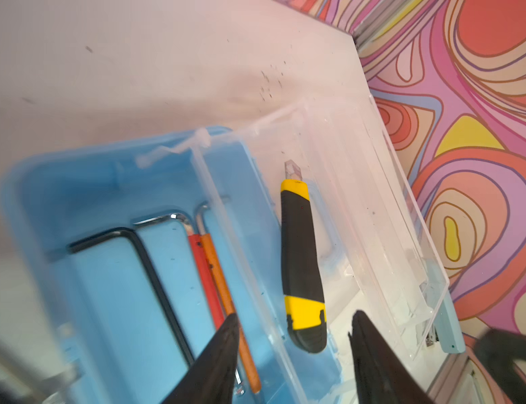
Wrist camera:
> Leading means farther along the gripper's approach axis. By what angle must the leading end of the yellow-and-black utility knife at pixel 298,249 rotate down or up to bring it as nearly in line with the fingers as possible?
Turn it down by 46 degrees
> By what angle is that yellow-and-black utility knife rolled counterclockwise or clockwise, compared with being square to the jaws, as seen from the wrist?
Counterclockwise by 7 degrees
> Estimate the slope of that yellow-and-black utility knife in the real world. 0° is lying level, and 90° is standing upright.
2 degrees
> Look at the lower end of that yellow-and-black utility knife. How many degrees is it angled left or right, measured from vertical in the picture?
Right by 6 degrees
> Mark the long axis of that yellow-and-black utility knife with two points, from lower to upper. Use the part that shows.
309,353 and 290,160
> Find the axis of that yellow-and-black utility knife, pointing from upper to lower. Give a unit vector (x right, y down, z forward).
x=0.06, y=0.95, z=-0.30
